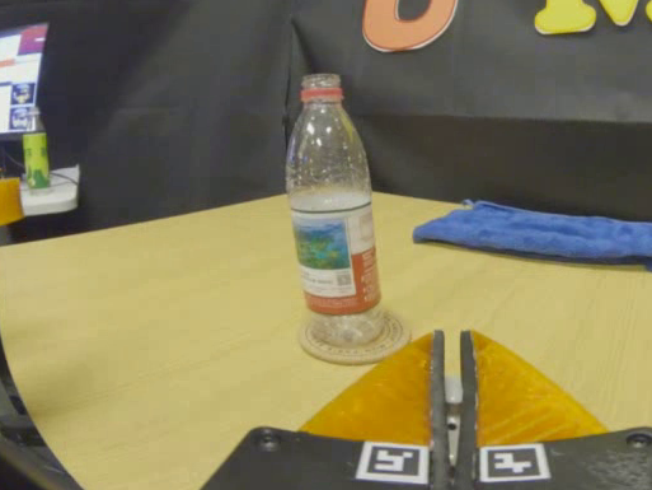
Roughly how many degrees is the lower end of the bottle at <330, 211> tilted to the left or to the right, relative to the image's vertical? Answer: 6° to the right.
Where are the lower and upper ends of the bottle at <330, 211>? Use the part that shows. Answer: <351, 347> and <321, 74>
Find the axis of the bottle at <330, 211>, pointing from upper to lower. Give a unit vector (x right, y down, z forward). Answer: x=0.10, y=0.97, z=0.20
